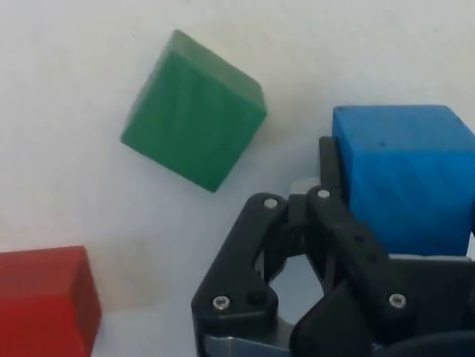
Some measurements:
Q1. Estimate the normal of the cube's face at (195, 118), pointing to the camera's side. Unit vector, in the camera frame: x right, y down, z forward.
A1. (0.04, 0.40, -0.92)

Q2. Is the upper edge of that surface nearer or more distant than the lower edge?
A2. nearer

